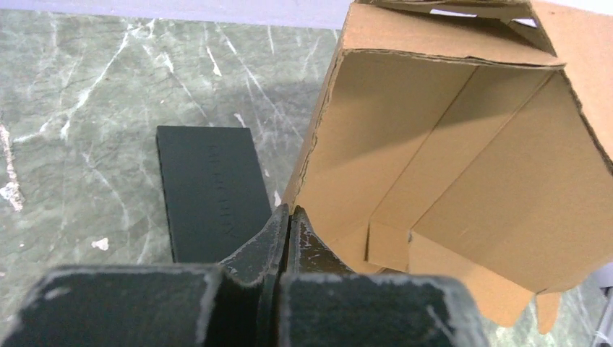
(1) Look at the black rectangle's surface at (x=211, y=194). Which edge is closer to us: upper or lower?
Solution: Lower
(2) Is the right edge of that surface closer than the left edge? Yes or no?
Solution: No
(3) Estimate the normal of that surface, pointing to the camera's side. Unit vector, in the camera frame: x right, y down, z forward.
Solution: [0.45, -0.44, -0.78]
